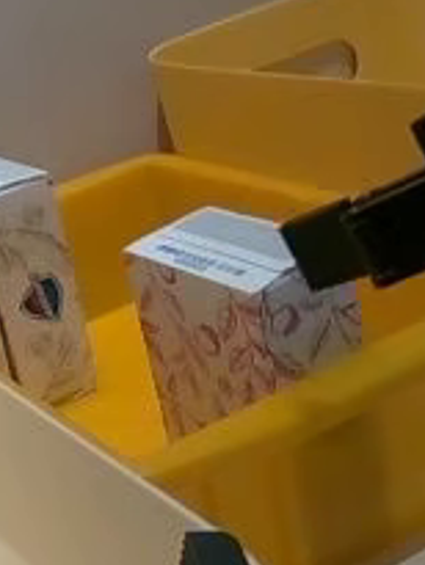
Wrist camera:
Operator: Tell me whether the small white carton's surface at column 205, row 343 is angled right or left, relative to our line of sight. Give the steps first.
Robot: Normal (right, down, forward): [-0.74, 0.42, -0.52]
Result: Left.
